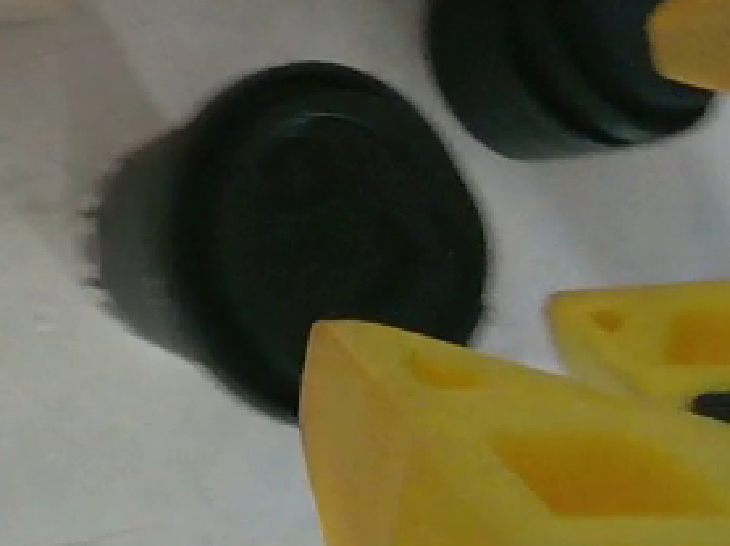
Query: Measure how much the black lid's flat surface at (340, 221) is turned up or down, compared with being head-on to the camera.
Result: 4 deg up
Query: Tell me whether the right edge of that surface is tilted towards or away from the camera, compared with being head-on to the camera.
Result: away
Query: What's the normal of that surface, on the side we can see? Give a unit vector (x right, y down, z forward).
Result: [0.52, -0.02, -0.85]
